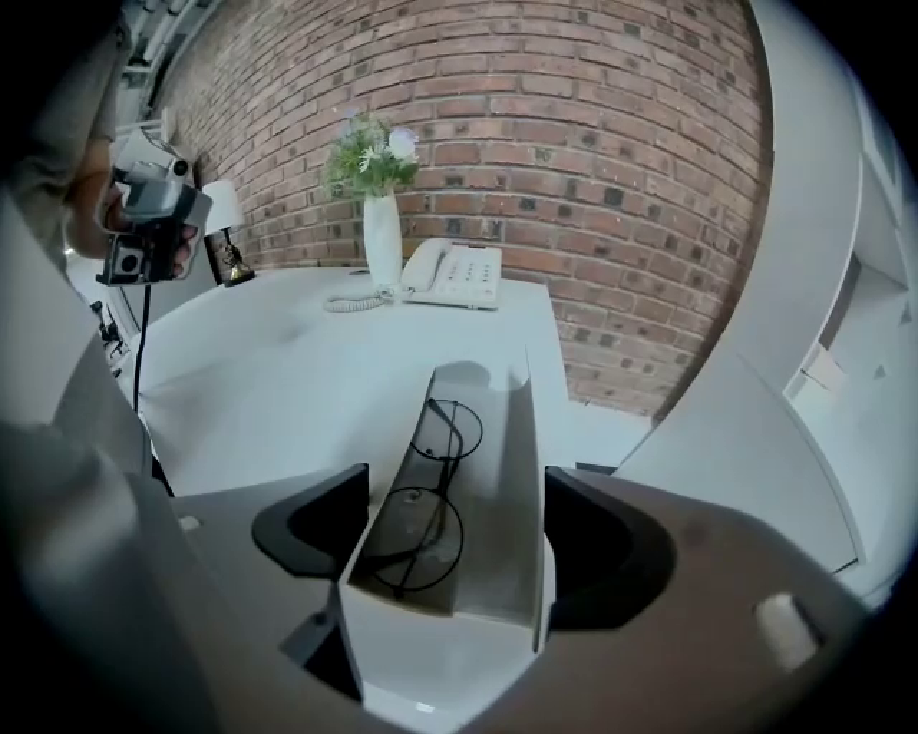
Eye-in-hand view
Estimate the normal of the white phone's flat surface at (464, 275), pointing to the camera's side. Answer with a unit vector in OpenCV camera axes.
x=0.02, y=-0.59, z=-0.81
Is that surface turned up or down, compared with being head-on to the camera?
Up
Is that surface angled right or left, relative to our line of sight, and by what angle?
4° right
